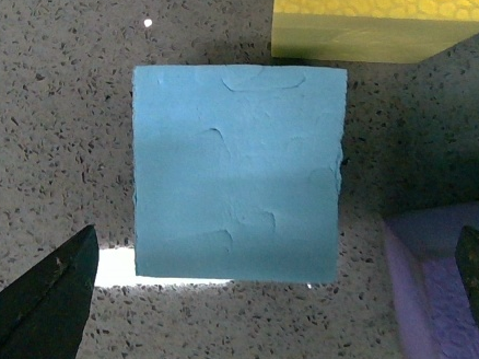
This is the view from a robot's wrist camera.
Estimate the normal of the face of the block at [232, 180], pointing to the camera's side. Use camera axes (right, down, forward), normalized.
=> [-0.07, 0.11, -0.99]
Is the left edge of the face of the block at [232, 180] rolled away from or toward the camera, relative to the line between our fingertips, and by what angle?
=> Away by 5°
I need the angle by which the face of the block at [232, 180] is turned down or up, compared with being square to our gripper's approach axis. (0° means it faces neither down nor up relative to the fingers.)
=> Up by 29°
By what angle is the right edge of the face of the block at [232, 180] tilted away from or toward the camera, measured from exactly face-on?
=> Toward by 5°
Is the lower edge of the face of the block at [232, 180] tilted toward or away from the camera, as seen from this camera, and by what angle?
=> Away by 7°
